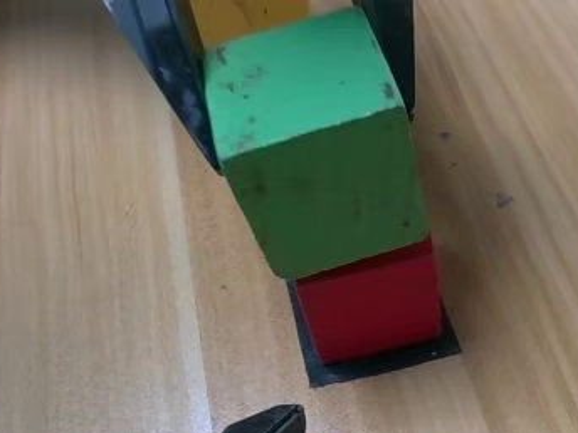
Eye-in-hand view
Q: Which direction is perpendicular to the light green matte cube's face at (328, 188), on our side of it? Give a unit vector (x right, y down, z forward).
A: (0.12, 0.64, -0.76)
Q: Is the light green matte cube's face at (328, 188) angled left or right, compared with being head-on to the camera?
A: Right.
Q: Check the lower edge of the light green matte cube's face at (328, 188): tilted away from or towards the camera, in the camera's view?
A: Away.
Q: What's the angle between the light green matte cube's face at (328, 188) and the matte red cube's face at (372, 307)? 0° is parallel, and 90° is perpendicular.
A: 2 deg.
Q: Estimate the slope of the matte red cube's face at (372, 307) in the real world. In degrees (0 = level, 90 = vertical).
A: 89 deg.
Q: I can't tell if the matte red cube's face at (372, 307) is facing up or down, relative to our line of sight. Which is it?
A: Down.
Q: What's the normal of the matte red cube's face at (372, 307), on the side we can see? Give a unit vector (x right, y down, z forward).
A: (0.12, 0.67, -0.73)
